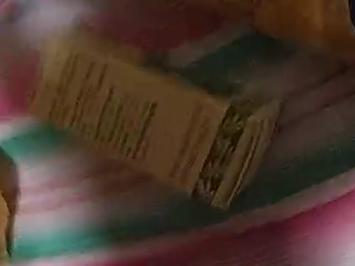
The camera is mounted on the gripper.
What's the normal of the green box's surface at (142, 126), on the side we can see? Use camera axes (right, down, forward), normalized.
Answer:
[-0.42, 0.23, -0.87]
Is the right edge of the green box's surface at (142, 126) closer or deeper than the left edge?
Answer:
closer
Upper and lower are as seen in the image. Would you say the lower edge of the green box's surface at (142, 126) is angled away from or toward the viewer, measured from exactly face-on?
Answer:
away from the viewer
